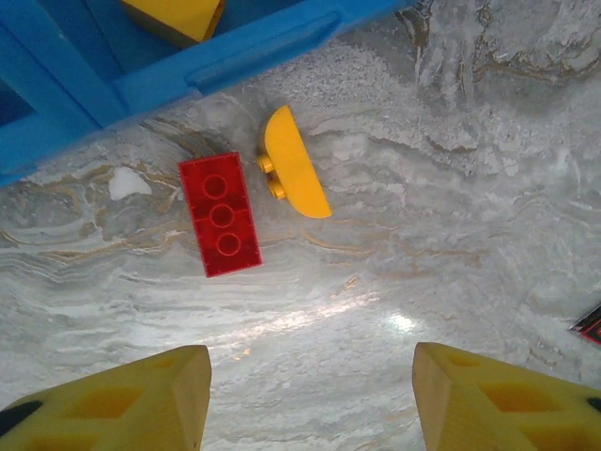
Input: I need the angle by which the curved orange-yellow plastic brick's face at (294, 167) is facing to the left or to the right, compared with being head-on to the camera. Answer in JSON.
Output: {"direction": "right", "degrees": 13}
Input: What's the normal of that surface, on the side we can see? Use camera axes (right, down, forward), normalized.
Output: x=0.24, y=0.17, z=-0.95
